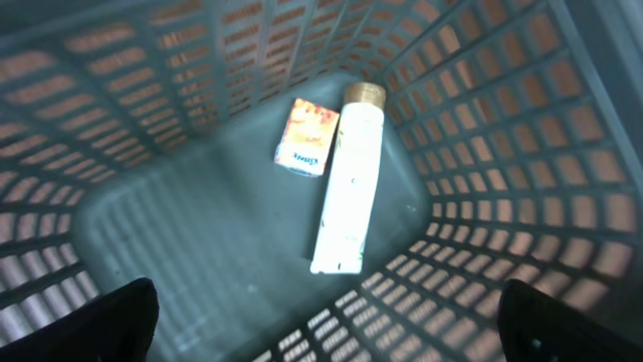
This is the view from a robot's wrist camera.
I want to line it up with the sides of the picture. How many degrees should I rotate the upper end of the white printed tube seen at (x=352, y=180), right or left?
turn it 9° left
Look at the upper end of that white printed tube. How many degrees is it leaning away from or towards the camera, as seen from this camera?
5° away
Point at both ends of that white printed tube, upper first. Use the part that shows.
(x=367, y=82) and (x=337, y=277)
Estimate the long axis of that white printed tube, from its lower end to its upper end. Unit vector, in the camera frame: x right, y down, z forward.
x=0.16, y=-0.99, z=0.06
